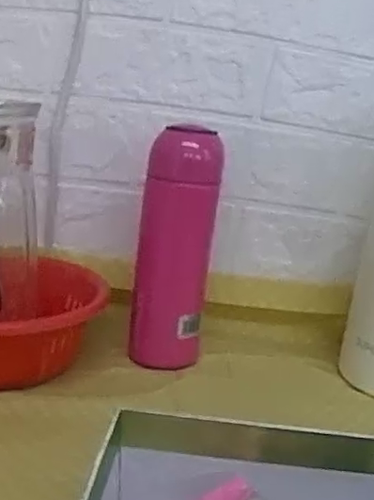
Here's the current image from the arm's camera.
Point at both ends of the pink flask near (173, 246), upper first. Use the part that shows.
(191, 124) and (161, 369)
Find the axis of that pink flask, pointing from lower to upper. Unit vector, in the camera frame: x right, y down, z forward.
[0.11, -0.97, -0.20]
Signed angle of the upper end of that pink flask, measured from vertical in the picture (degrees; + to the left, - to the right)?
-7
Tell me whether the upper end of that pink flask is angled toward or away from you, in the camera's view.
Toward
